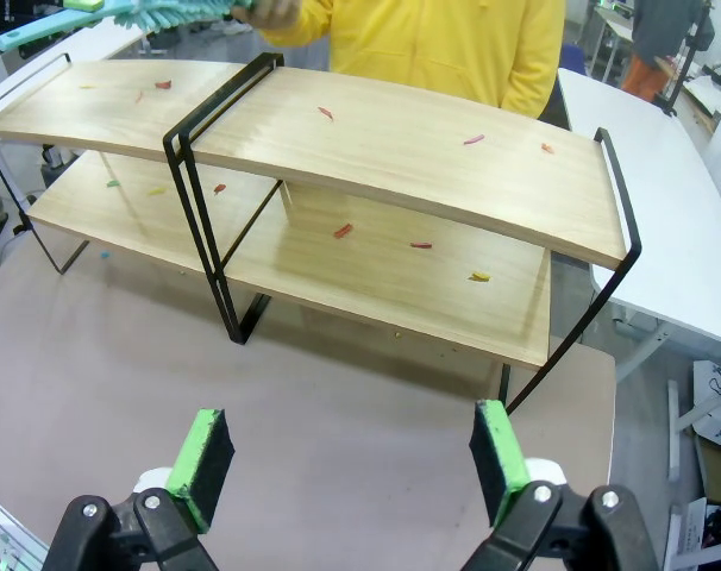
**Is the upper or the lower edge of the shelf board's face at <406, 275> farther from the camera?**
upper

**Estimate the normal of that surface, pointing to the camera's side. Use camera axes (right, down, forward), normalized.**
x=0.06, y=-0.62, z=-0.78

